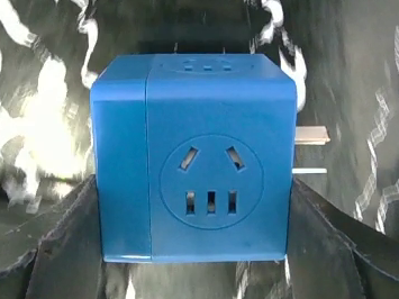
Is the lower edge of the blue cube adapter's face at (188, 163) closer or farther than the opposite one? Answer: Farther.
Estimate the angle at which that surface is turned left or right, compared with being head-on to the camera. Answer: 0 degrees.
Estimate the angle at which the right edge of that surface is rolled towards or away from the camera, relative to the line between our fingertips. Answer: 2 degrees away from the camera.
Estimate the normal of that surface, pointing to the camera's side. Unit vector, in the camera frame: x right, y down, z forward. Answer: [0.02, 0.32, -0.95]
